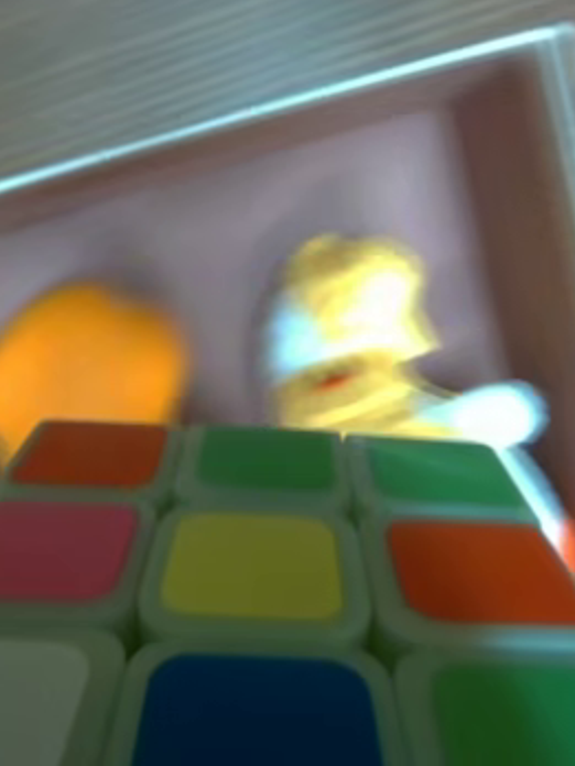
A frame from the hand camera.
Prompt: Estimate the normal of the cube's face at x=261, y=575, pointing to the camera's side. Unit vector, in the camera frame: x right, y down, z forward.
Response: (0.05, -0.89, -0.46)

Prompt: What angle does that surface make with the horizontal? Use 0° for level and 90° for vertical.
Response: 73°.

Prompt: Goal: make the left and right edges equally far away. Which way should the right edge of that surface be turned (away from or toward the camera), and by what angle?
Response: Turn it toward the camera by 3°.

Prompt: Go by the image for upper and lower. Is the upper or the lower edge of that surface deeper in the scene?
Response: The upper edge.

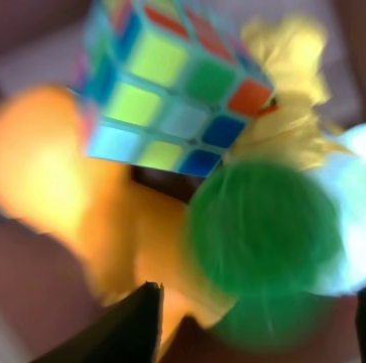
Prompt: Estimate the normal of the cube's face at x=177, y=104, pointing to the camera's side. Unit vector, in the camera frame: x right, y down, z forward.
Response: (0.26, 0.71, -0.65)

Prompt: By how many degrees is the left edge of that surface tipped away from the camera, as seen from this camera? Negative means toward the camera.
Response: -17

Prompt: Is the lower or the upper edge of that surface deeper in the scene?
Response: The lower edge.

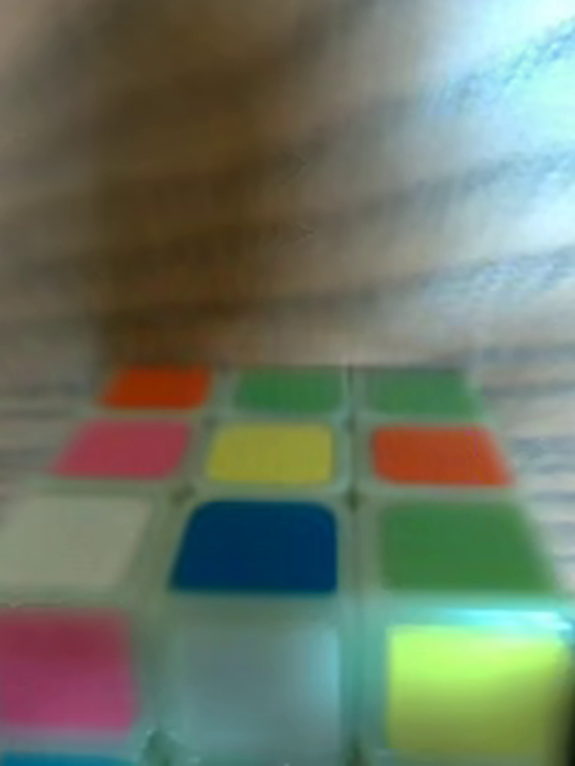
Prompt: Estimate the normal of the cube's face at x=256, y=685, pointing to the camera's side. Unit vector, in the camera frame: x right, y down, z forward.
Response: (0.01, 0.32, -0.95)

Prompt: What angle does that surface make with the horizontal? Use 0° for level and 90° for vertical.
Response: 5°.

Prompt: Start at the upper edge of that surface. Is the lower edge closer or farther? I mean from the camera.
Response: Farther.

